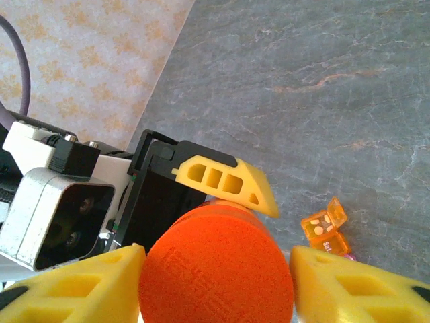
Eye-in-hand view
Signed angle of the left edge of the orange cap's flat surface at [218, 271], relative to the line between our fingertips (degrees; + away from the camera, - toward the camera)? 2
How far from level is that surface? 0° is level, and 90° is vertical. 40°
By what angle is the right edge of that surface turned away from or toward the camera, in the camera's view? toward the camera by 2°
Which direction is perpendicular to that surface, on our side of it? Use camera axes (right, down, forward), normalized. (-0.05, -0.07, -1.00)
